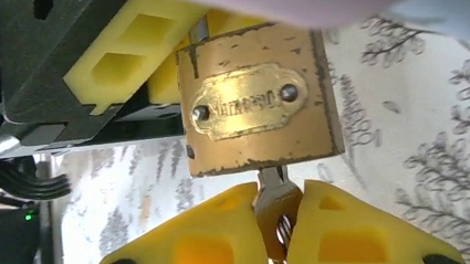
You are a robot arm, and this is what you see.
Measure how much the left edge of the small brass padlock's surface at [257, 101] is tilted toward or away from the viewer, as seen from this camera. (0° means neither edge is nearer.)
20° away from the viewer
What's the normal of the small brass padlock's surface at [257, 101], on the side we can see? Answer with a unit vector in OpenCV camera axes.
x=-0.39, y=0.12, z=-0.91
